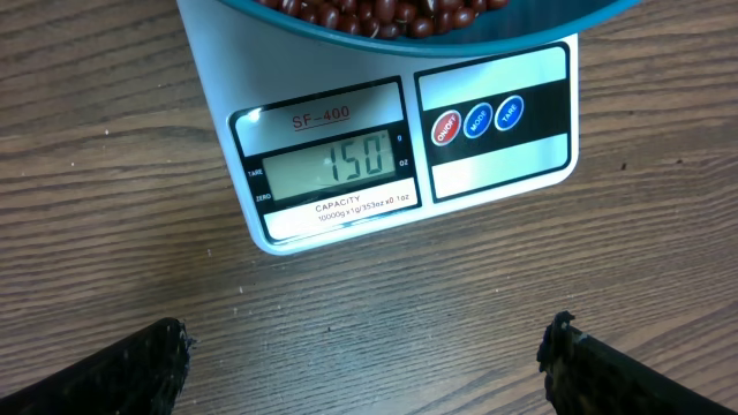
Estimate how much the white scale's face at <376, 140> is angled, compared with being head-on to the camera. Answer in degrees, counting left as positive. -11
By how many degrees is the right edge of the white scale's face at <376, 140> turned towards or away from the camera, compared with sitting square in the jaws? away from the camera by 10°
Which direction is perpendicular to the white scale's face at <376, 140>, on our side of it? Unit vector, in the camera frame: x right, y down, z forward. (0.16, 0.29, -0.94)
